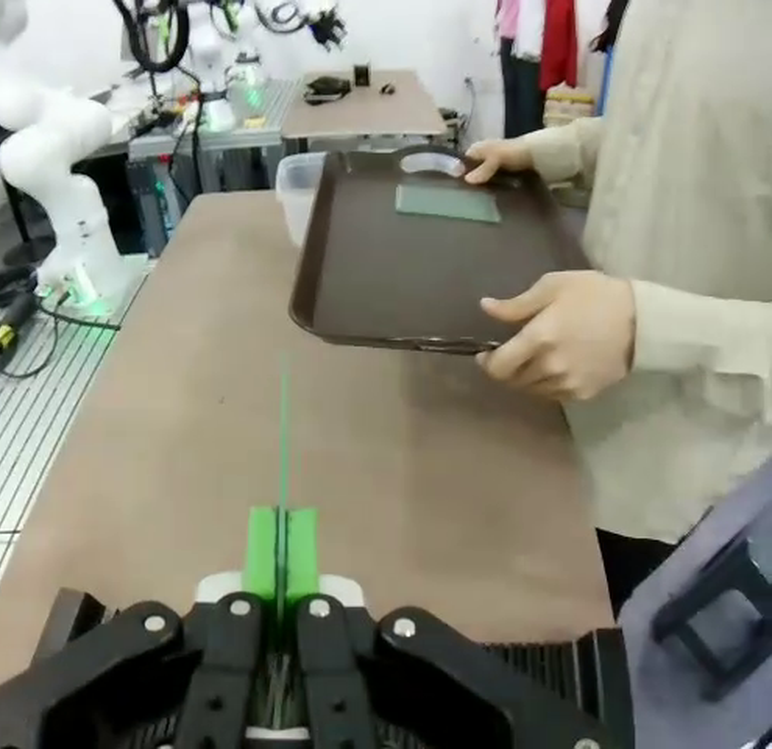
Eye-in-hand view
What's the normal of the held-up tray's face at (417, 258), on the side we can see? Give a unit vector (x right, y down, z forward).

[0.07, -0.72, -0.69]

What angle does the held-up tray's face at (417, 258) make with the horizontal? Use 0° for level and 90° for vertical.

4°

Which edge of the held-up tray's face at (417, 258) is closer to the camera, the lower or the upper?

lower

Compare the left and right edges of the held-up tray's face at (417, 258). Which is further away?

right

